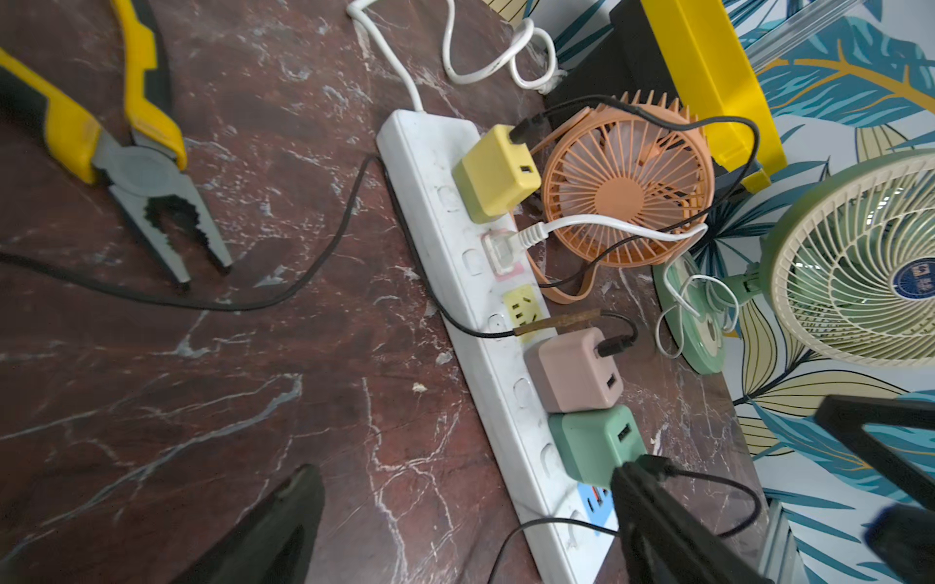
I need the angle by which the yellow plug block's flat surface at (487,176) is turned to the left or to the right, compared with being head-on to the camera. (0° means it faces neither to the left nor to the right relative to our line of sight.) 37 degrees to the left
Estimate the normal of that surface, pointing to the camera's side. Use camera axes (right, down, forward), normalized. (-0.65, 0.26, -0.72)
